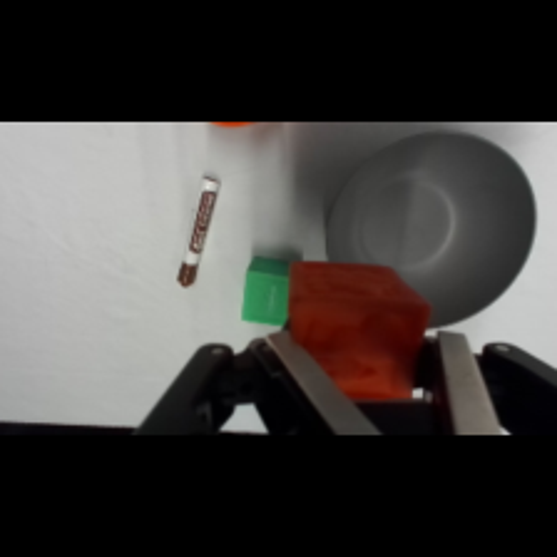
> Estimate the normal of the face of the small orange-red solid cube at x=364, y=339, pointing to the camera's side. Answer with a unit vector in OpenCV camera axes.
x=0.01, y=0.25, z=-0.97
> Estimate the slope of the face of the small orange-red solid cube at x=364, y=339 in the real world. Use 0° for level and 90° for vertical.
6°
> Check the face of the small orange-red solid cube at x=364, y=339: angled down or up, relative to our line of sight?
down
